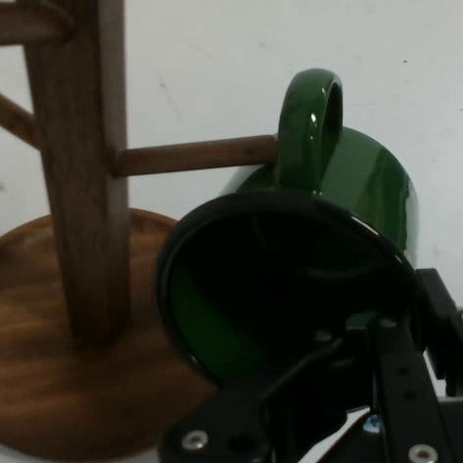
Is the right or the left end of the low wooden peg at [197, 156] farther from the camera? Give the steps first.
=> Ends: right [277, 148]; left [112, 164]
Axis, left to right (right, down, forward): (0.91, -0.05, -0.41)
Result: The left end
